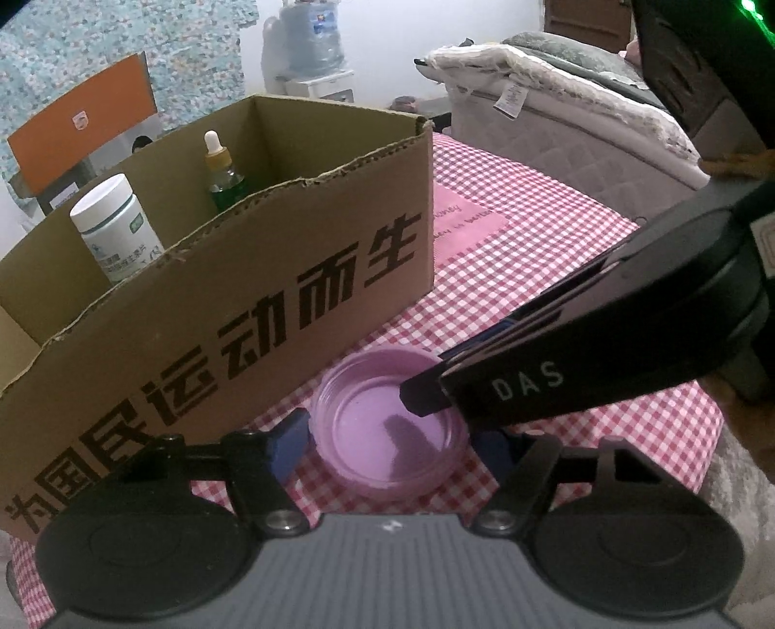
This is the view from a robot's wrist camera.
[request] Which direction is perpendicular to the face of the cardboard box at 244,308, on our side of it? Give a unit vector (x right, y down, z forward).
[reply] x=0.65, y=0.55, z=-0.53
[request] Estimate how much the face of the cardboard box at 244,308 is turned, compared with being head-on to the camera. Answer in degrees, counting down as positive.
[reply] 35
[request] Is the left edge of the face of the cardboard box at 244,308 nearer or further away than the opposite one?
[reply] Nearer
